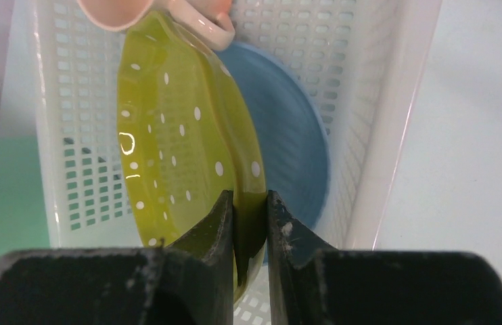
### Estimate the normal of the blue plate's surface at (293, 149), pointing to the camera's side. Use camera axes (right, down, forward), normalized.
(-0.51, 0.18, -0.84)

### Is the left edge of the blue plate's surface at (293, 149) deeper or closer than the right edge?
deeper

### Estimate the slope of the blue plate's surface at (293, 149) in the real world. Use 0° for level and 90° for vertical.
4 deg

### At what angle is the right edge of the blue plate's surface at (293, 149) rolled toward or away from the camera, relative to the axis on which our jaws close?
30 deg toward

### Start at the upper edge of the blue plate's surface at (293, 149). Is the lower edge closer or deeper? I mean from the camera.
deeper

